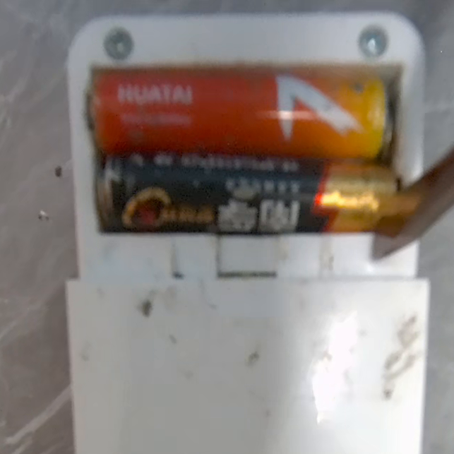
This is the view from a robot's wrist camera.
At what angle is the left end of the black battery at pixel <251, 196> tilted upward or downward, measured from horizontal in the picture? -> 1 deg upward
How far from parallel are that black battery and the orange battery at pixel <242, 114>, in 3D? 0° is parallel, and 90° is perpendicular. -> 1 deg
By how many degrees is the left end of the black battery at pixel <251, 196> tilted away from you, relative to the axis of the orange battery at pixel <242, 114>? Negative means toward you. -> 1
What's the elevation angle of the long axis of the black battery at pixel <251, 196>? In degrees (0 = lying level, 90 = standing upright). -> 23 deg
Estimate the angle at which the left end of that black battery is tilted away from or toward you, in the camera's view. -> 2 deg away from me
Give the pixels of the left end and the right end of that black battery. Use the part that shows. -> <95, 192> and <405, 200>
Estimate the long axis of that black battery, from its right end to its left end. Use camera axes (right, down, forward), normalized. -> [-1.00, -0.01, 0.08]
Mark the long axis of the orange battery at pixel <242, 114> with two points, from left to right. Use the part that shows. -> <89, 111> and <393, 118>
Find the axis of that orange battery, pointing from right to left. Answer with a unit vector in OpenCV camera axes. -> [-1.00, -0.01, 0.05]
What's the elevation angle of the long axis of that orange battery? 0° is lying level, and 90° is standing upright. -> 24 deg
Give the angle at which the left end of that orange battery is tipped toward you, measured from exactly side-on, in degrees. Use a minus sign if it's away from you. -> -2
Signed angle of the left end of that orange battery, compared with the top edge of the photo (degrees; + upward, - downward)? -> 1
